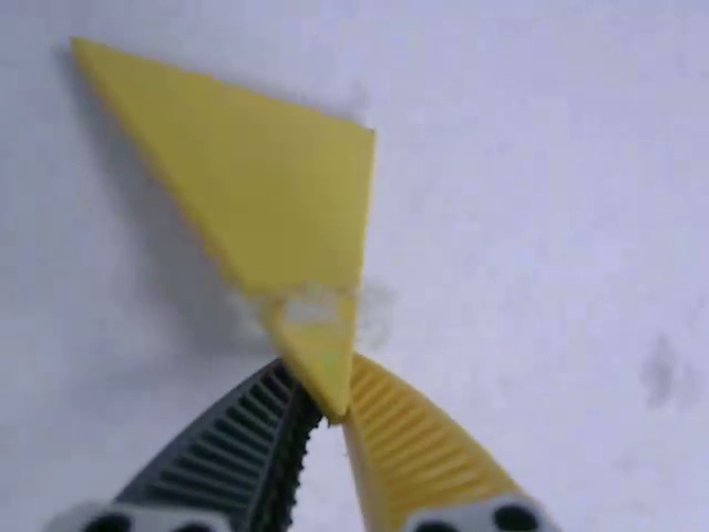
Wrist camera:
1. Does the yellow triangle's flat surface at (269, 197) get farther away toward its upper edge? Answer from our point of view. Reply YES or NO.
YES
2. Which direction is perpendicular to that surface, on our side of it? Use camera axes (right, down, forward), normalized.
x=0.27, y=-0.17, z=-0.95
